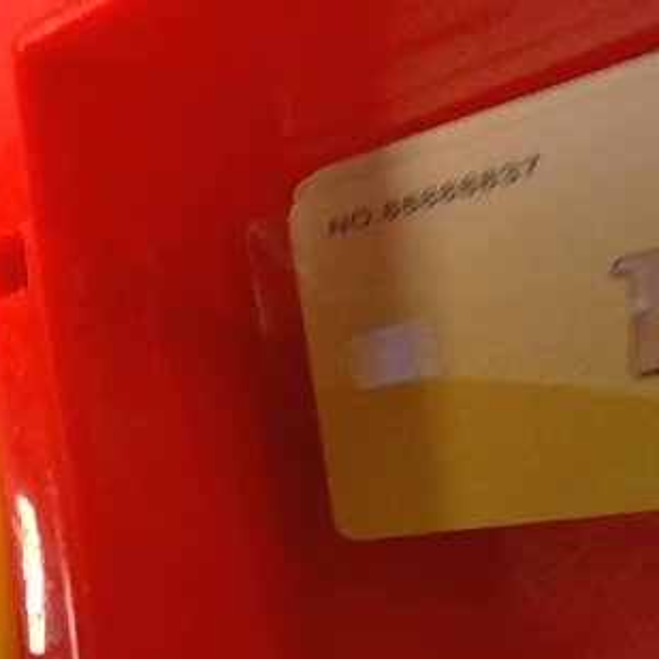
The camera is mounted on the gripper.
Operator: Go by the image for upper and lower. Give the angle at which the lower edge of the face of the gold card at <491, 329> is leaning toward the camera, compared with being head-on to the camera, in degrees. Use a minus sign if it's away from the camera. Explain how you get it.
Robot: Normal (right, down, forward): (-0.18, -0.17, -0.97)
Result: 9
